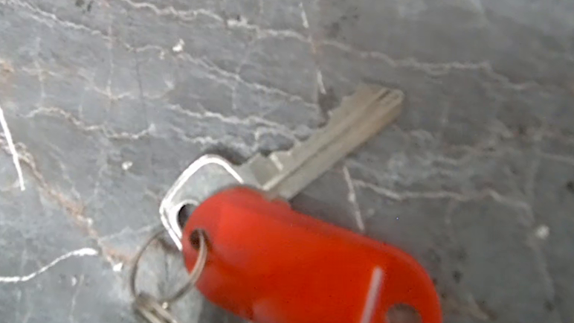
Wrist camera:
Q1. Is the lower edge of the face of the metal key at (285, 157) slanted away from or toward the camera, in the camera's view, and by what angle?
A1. 7° away.

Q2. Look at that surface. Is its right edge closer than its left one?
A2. Yes.

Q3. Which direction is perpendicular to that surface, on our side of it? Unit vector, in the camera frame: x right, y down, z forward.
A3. (-0.26, 0.13, -0.96)

